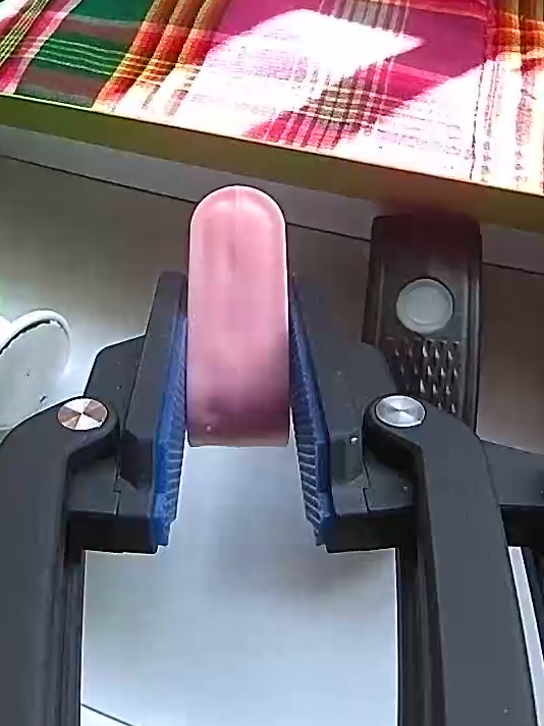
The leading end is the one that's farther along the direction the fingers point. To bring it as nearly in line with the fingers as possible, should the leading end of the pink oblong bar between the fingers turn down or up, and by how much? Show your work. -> Ends: upper x=237, y=186; lower x=238, y=445
Axis, lower to upper (right, down, forward): (-0.02, -1.00, 0.08)
Fingers: (-0.06, -0.58, 0.81)
Result: Turn it 50° down
